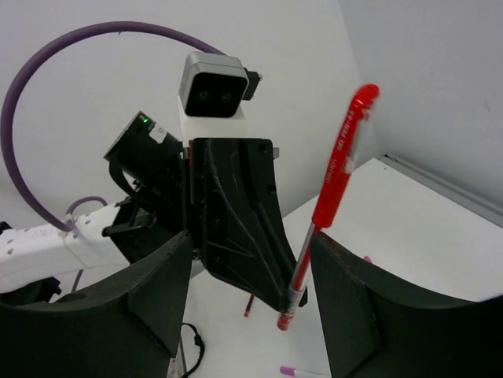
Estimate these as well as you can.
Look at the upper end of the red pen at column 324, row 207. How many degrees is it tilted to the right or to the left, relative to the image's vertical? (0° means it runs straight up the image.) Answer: 20 deg right
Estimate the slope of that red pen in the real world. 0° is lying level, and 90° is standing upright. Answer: 57 deg
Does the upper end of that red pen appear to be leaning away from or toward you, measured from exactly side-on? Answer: toward
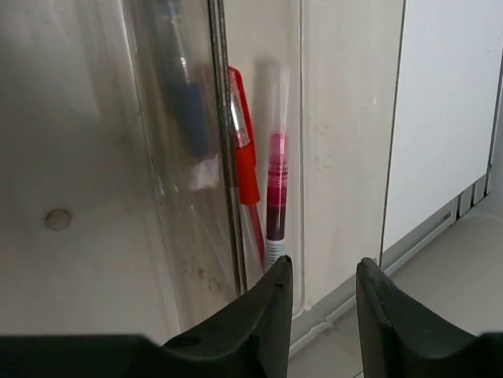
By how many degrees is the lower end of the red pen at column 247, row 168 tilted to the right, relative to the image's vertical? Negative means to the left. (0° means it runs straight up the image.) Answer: 8
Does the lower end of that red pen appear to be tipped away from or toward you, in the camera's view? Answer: away
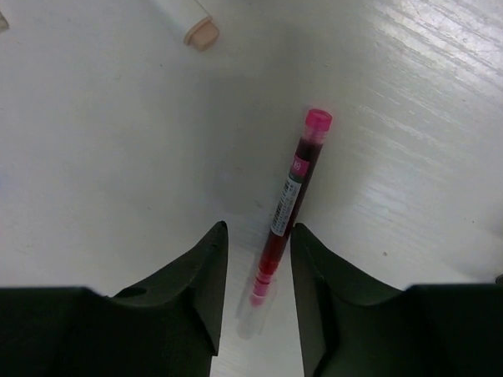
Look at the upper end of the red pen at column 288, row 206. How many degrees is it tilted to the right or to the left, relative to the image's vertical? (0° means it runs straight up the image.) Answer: 19 deg right
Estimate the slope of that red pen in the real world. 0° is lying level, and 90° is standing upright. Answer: 0 deg
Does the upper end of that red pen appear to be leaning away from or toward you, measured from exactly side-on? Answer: toward
